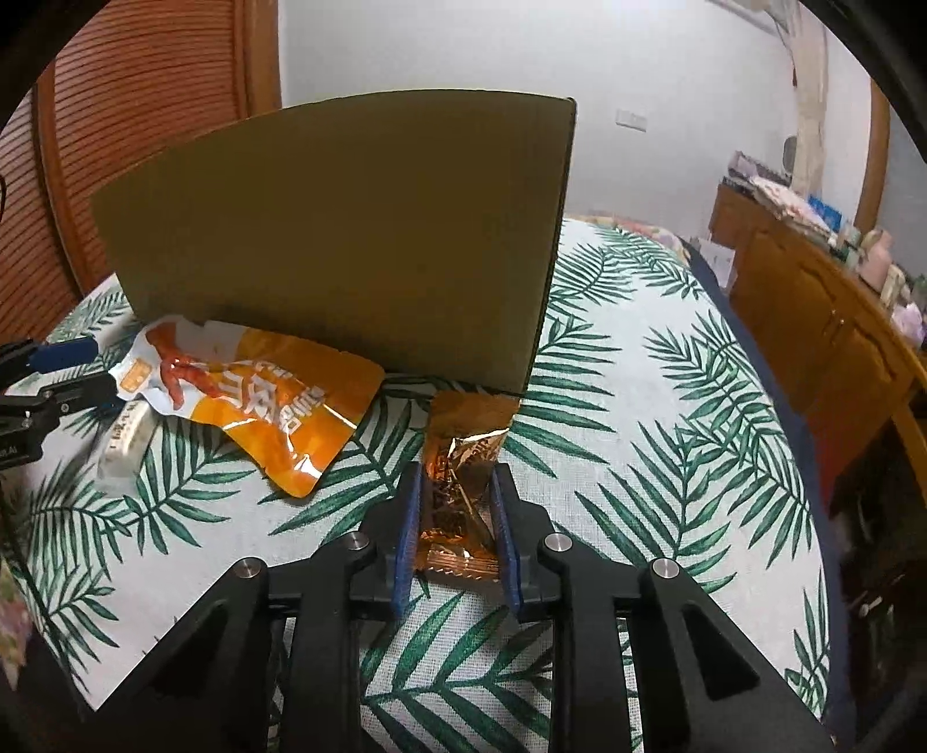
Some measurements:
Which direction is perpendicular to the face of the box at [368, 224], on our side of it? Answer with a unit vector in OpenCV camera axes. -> x=-0.21, y=0.70, z=-0.68
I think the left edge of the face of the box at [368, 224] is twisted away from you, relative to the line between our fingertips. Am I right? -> yes
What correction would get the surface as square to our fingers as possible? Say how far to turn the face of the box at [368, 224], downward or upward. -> turn it up by 33°
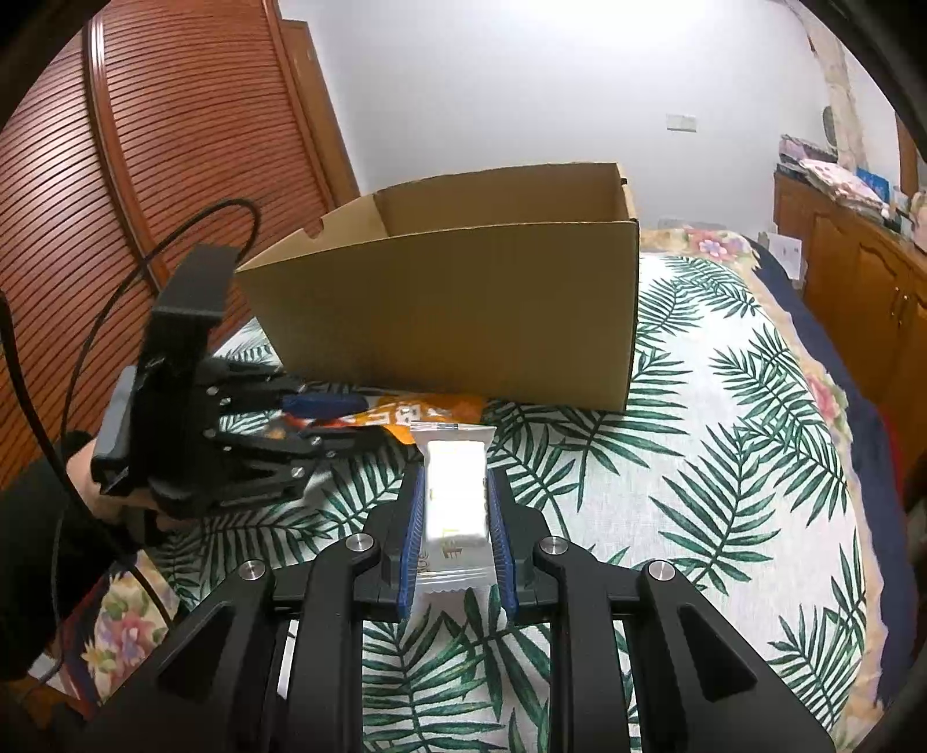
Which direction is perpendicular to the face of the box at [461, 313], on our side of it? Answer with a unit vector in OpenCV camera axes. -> x=-0.33, y=0.68, z=-0.65
